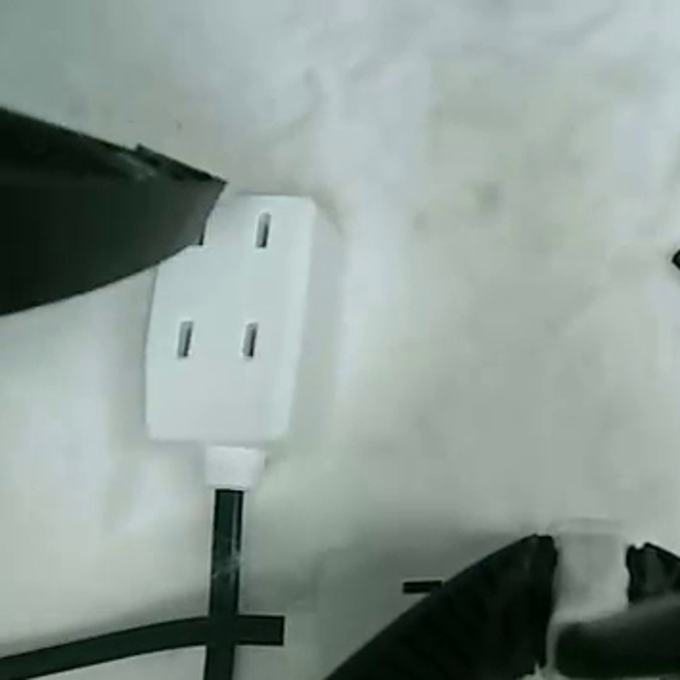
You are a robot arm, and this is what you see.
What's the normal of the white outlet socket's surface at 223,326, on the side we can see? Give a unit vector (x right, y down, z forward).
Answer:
(-0.30, -0.31, -0.90)
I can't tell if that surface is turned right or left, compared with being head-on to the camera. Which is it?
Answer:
left
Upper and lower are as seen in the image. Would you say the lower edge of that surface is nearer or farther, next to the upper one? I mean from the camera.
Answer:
nearer
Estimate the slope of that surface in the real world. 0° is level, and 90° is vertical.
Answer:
3°
